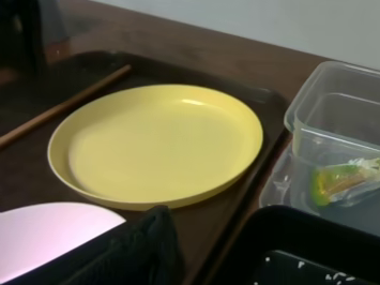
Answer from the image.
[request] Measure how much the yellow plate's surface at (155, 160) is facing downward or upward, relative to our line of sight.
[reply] 49° up.
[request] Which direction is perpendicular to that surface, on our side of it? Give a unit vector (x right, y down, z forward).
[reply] (-0.06, -0.78, -0.62)
